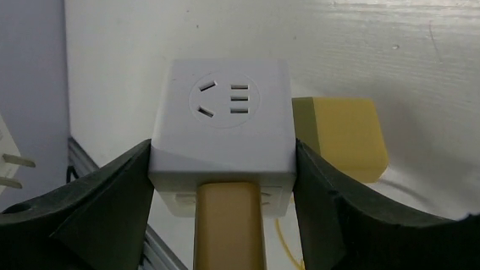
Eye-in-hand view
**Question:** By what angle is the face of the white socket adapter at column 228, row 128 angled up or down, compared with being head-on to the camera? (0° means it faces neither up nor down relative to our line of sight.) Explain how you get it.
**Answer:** Normal (right, down, forward): [0.03, -0.50, -0.87]
Result: Up by 31°

